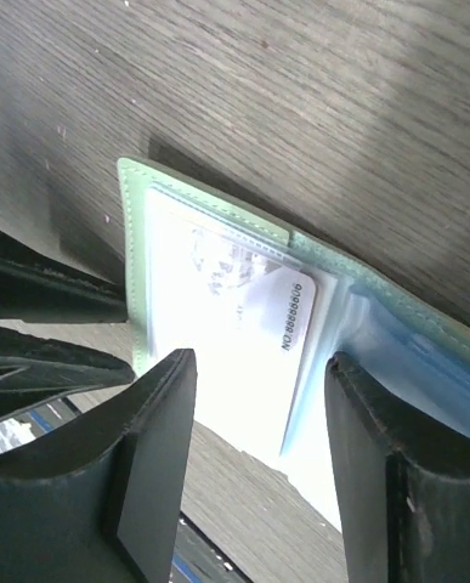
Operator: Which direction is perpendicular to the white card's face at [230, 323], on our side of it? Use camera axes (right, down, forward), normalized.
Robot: x=-0.60, y=0.47, z=-0.64
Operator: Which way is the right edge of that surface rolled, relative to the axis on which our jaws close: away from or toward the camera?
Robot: Toward the camera
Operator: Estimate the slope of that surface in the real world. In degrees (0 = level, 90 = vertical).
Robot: 3 degrees
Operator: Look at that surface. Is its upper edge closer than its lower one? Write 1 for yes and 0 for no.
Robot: 1
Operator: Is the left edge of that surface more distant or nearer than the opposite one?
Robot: More distant
